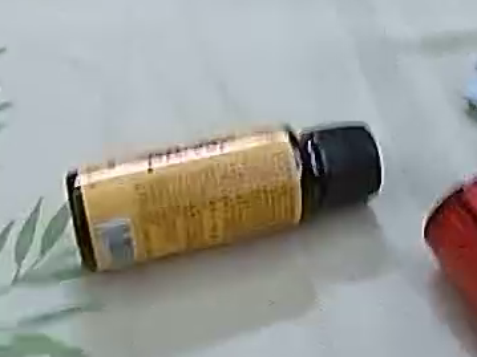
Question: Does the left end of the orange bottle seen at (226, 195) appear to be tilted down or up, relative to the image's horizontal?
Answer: Down

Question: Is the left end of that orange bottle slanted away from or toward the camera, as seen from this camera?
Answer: Toward

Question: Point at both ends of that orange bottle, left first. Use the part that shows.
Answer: (73, 233) and (381, 162)

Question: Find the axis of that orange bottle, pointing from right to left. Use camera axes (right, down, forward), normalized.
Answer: x=-0.96, y=0.20, z=-0.21

